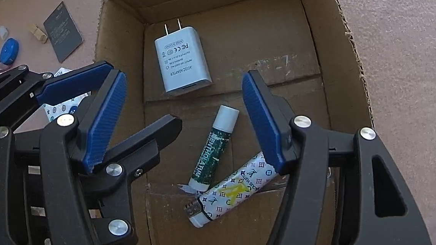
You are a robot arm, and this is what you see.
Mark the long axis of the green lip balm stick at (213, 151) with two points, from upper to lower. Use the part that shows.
(231, 107) and (192, 193)
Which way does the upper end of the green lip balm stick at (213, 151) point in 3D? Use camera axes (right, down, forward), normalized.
(0.36, -0.93, -0.07)
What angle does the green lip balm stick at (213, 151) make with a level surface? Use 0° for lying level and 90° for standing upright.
0 degrees
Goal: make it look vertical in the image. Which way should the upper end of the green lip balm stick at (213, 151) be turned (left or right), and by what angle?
turn it 24 degrees left
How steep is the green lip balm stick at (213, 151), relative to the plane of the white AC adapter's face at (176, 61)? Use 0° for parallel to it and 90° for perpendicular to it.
0 degrees
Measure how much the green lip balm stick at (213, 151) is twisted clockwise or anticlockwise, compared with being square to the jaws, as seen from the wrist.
26 degrees clockwise
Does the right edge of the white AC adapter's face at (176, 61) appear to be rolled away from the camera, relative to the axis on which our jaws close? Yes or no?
no
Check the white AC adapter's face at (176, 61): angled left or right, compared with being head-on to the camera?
left
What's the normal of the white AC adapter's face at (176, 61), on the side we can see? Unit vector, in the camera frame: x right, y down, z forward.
(-0.17, 0.00, -0.99)
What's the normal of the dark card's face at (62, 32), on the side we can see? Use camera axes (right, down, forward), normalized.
(-0.24, -0.01, -0.97)
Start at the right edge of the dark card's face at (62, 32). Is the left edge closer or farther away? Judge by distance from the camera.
farther away
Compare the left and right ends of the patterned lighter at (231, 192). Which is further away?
the left end
